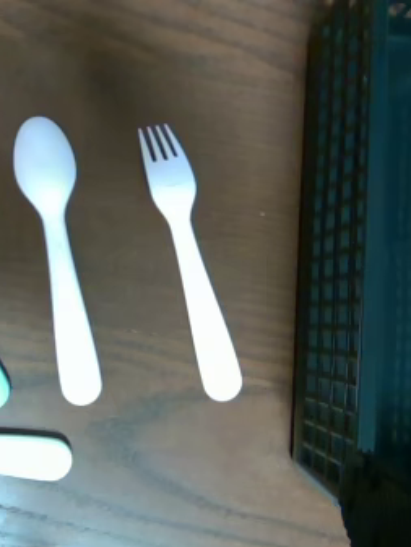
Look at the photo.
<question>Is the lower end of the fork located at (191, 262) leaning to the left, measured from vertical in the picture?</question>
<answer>Nope</answer>
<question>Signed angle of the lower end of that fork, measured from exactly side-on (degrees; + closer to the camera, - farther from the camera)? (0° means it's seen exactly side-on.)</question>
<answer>0</answer>
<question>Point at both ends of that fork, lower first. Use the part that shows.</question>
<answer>(226, 400) and (156, 123)</answer>
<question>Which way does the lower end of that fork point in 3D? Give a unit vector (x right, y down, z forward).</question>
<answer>x=0.24, y=0.97, z=0.03</answer>
